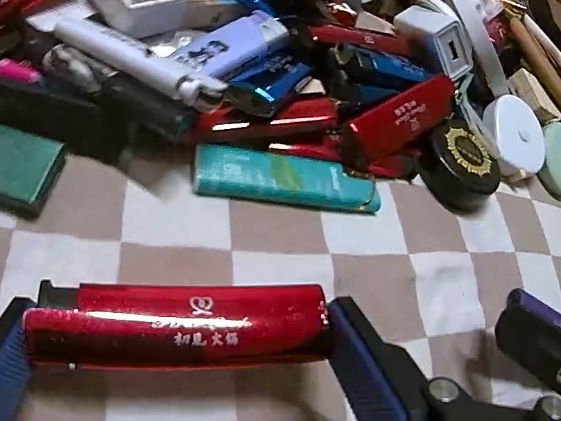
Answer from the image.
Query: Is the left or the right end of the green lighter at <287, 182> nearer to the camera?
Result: the left end
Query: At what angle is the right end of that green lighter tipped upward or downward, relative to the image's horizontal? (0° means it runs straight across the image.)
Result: downward by 11 degrees
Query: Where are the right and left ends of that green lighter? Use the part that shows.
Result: <381, 200> and <192, 164>
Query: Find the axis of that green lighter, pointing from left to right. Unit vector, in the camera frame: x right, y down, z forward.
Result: x=0.94, y=0.16, z=0.30
